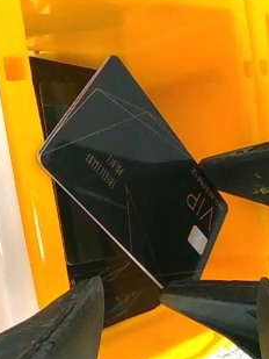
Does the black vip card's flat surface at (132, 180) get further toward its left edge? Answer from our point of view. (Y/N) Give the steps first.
Normal (right, down, forward): [0.69, -0.11, -0.71]
Result: N

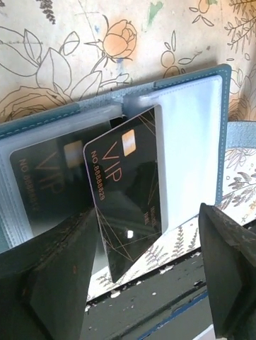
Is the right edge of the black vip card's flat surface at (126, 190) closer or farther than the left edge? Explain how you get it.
Normal (right, down, forward): [0.62, 0.33, -0.71]
Result: farther

